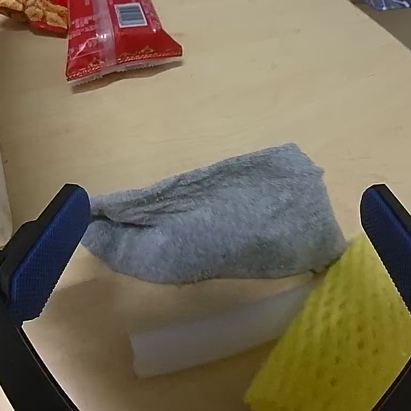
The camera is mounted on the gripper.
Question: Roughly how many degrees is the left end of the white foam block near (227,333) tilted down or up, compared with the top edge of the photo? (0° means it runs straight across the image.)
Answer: Down by 21°

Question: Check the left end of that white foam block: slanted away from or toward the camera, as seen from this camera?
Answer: Toward the camera

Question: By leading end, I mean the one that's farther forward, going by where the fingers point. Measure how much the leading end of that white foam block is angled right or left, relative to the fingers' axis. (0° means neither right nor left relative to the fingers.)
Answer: Right by 64°

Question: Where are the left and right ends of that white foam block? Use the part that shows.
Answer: (130,362) and (318,291)

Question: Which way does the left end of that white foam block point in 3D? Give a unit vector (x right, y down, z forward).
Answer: (-0.92, 0.24, -0.32)

